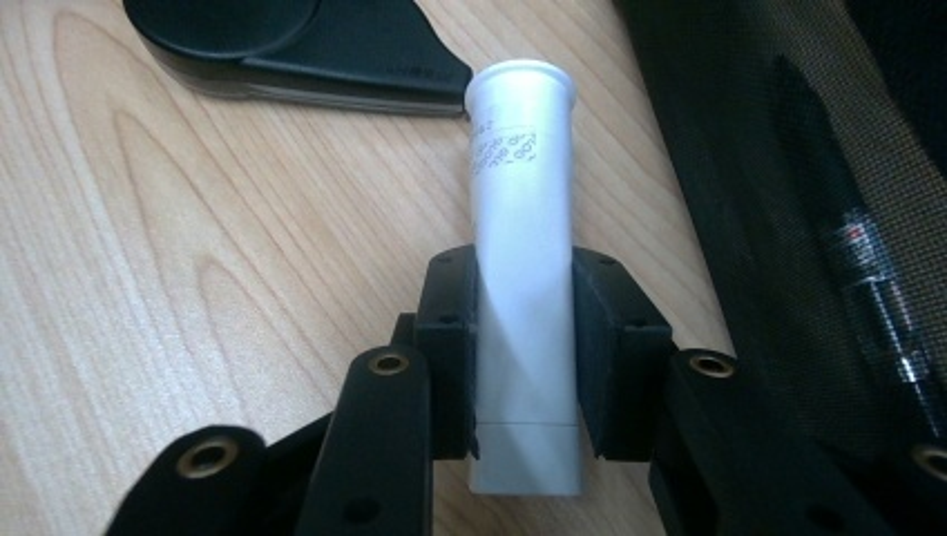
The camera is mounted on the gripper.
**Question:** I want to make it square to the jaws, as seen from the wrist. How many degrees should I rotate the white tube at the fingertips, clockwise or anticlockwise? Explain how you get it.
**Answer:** Ends: upper x=526, y=60; lower x=525, y=494
Axis, lower to upper (right, down, forward): [0.02, -0.98, 0.18]
Fingers: [-0.01, -0.30, 0.96]
Result: Turn it 1° anticlockwise

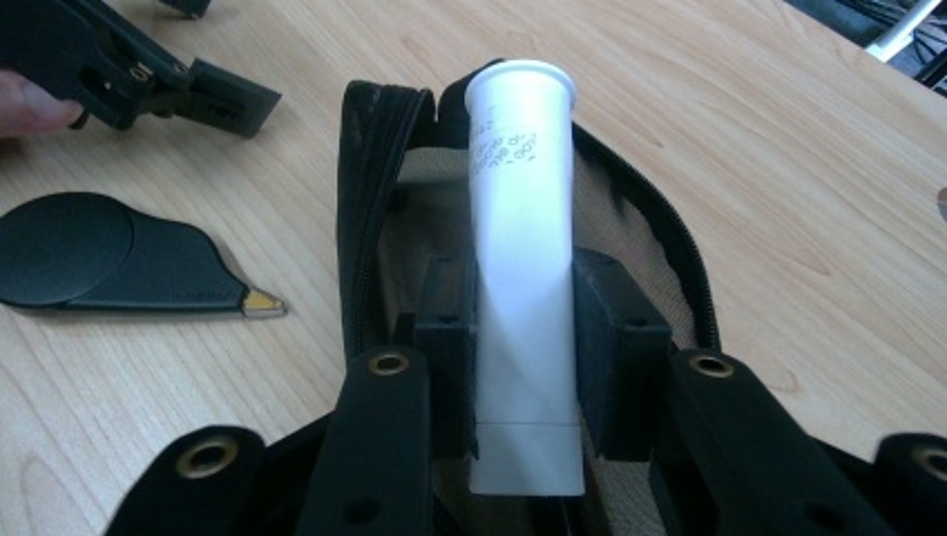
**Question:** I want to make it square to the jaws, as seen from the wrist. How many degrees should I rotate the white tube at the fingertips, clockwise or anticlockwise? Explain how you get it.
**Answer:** Ends: upper x=518, y=60; lower x=529, y=496
Axis, lower to upper (right, down, forward): [0.00, -0.96, 0.29]
Fingers: [-0.01, -0.30, 0.96]
Result: 0°

